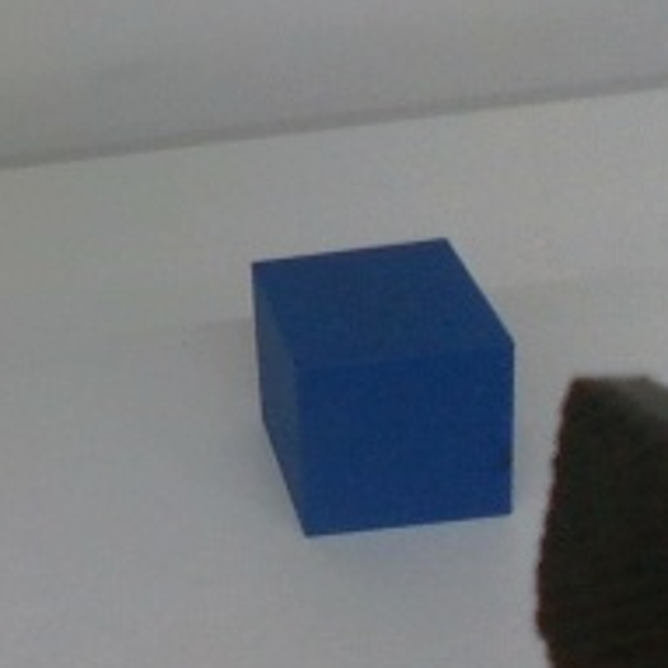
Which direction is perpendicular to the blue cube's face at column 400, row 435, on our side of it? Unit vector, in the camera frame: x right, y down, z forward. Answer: x=0.21, y=0.54, z=-0.82
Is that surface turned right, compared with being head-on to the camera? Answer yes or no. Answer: yes
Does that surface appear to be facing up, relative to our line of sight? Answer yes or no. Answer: no
